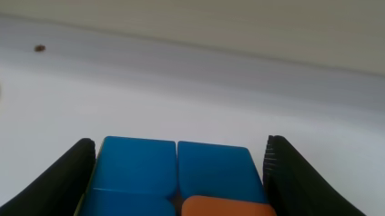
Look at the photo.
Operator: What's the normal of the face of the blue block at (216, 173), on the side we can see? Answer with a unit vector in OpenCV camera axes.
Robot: [0.08, -0.80, -0.60]
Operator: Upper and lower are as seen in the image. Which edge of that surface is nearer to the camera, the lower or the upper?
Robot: the lower edge
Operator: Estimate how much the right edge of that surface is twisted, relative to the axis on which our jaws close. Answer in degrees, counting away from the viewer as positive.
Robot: 0
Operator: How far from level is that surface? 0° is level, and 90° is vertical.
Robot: 10°
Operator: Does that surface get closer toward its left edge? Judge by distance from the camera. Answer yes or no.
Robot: yes
